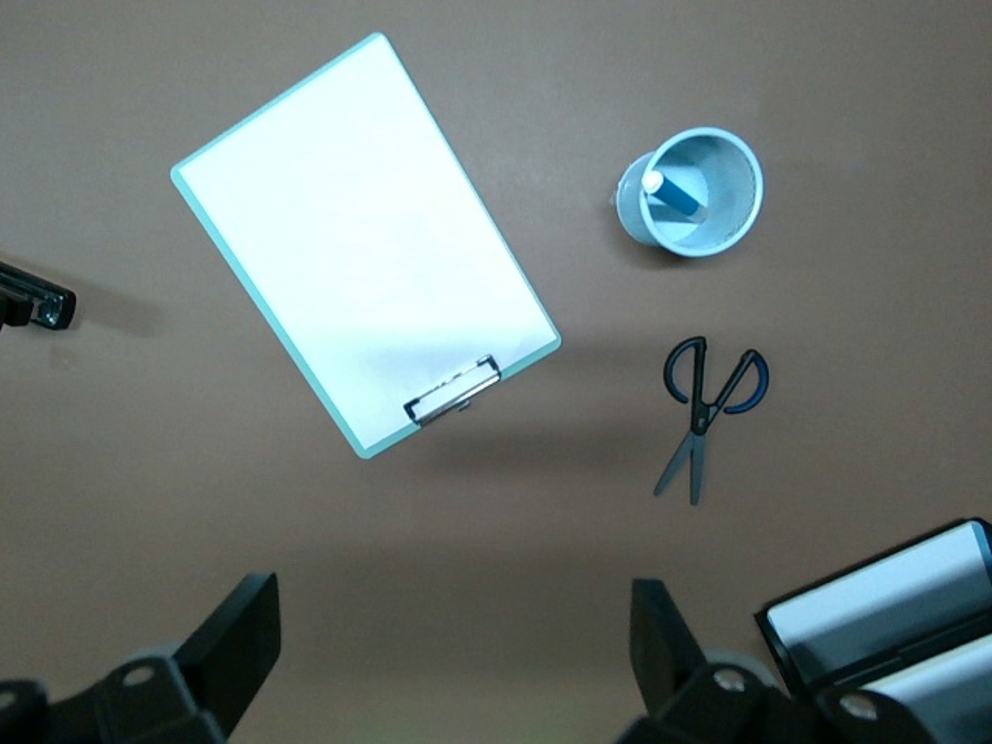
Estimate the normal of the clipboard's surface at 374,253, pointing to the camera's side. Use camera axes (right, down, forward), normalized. (-0.01, 0.20, -0.98)
